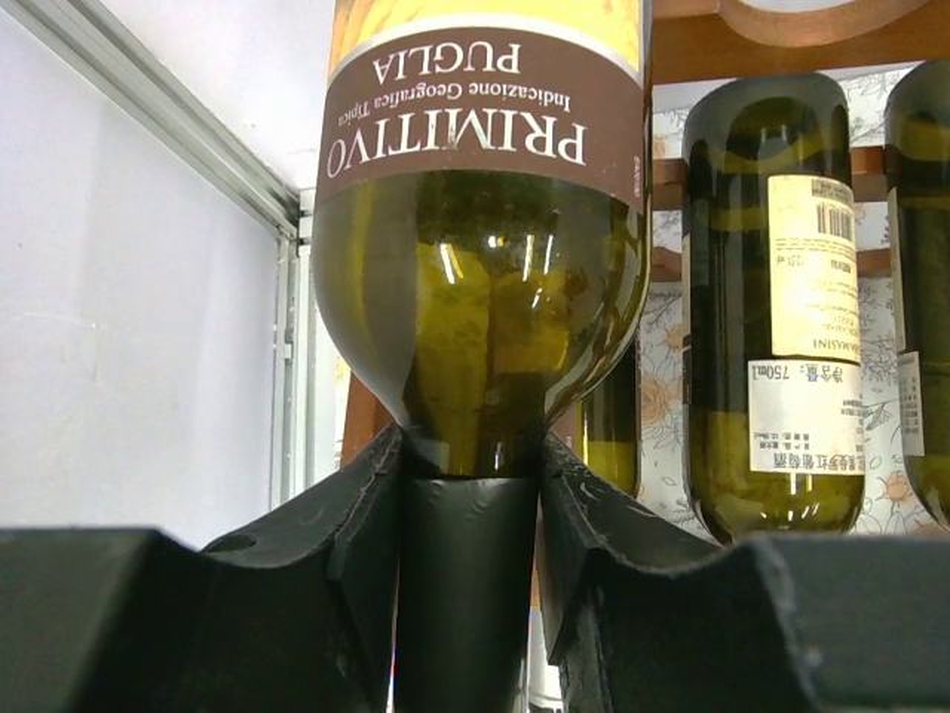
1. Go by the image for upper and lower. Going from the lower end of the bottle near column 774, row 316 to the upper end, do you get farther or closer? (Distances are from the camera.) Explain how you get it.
Ends: upper column 767, row 74; lower column 779, row 548
Axis, lower to upper (right, down, forward): (0.06, -0.99, 0.16)
Result: Farther
